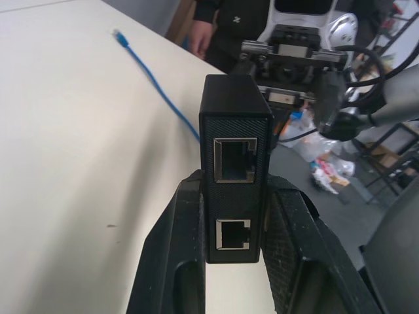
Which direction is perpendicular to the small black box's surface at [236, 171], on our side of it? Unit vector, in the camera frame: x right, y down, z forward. x=-0.10, y=0.28, z=-0.95
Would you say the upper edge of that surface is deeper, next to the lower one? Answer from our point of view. Nope.
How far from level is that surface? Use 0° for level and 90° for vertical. 75 degrees.
